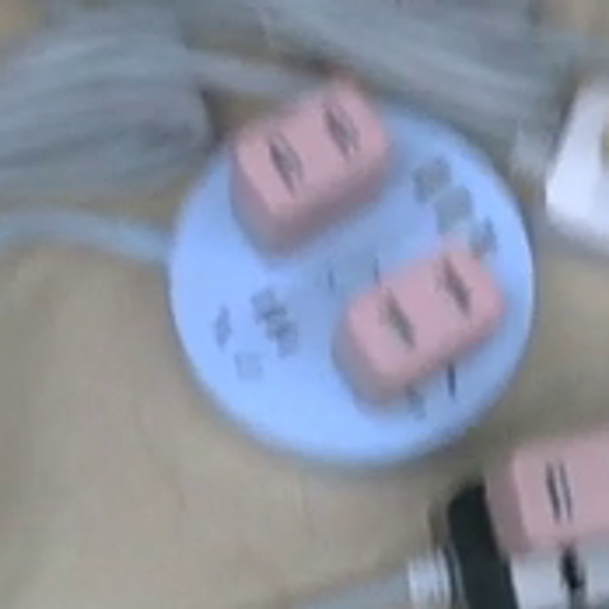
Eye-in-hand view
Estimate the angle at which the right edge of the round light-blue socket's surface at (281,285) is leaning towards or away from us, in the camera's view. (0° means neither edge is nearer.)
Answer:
Away by 3°
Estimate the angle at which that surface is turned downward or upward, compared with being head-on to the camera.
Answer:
Up by 16°
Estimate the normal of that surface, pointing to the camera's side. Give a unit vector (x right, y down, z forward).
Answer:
[0.06, -0.27, -0.96]
